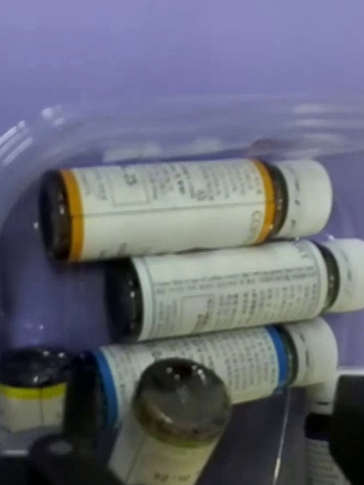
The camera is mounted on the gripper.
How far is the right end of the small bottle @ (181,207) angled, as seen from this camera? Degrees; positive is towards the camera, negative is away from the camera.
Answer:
-25
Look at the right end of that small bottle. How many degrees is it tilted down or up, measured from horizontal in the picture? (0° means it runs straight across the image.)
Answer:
up by 4°
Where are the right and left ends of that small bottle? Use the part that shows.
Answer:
(332,196) and (39,218)
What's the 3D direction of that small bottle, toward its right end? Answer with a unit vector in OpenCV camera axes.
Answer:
x=0.91, y=-0.08, z=0.40
